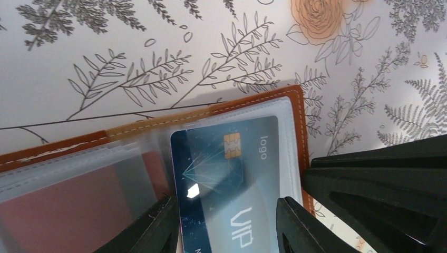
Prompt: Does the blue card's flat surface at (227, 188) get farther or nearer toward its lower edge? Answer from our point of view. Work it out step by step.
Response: Normal (right, down, forward): [0.44, 0.11, -0.89]
Result: Farther

